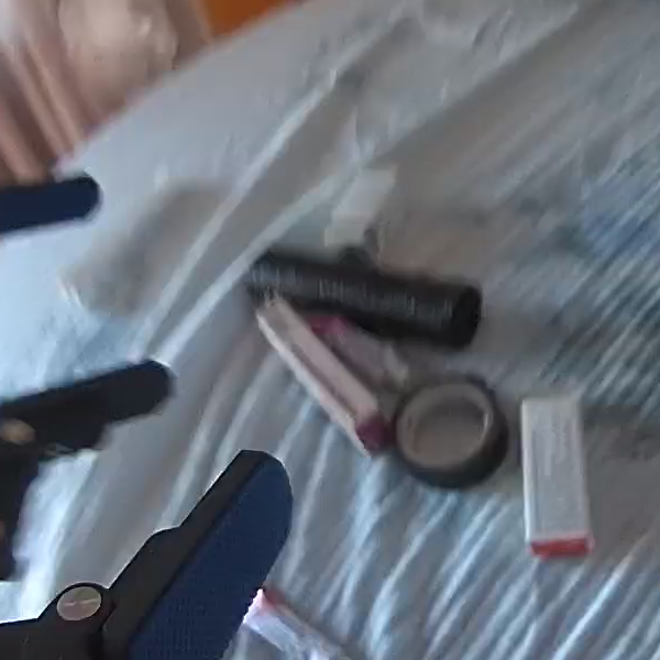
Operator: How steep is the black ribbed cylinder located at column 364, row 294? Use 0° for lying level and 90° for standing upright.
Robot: 1°.
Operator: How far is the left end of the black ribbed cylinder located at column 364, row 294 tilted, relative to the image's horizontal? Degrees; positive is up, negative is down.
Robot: 17
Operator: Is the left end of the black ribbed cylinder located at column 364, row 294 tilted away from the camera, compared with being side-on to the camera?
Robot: Yes.
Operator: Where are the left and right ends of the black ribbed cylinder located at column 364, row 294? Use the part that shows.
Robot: column 249, row 259 and column 479, row 328
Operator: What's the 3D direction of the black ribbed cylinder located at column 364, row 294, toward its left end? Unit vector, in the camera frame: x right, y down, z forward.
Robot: [-0.76, -0.25, 0.60]
